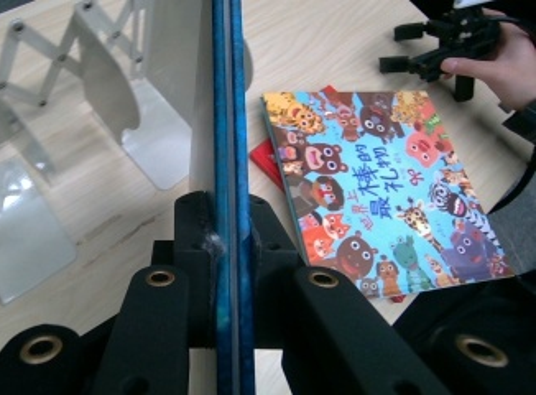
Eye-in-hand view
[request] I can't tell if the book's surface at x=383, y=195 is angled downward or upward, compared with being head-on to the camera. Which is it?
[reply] Up
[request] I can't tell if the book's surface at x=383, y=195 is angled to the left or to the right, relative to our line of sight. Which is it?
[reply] Right
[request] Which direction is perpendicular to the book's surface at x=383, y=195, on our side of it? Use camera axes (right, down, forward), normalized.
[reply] x=0.37, y=-0.37, z=-0.85
